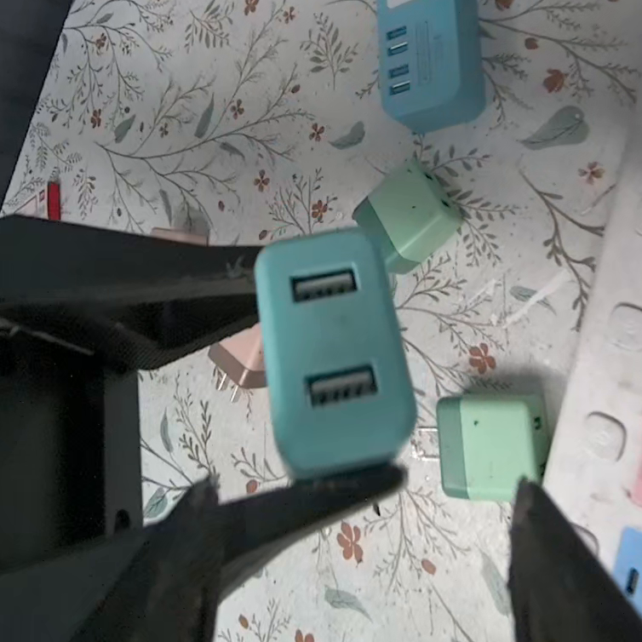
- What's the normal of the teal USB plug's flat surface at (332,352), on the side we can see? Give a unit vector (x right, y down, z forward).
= (-0.01, -0.28, -0.96)
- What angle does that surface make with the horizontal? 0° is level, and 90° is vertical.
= 40°.
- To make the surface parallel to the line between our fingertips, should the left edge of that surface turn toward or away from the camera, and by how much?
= Turn it 3° away from the camera.
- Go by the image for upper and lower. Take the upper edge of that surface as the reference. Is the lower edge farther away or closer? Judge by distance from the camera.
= Closer.
